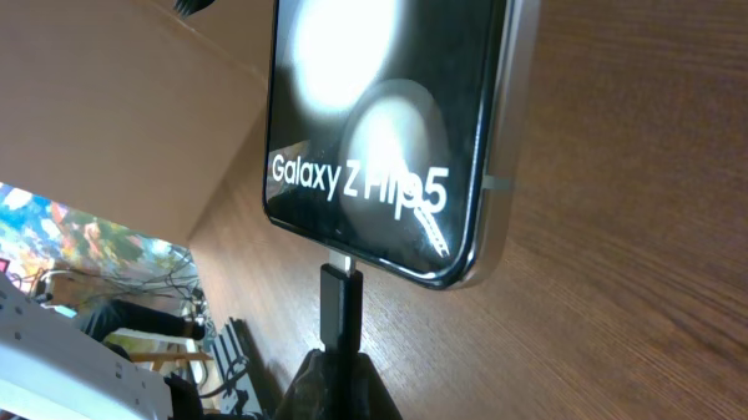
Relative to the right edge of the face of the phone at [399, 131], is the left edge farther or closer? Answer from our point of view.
Farther
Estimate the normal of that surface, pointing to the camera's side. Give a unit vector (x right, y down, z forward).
[-0.71, -0.02, -0.70]
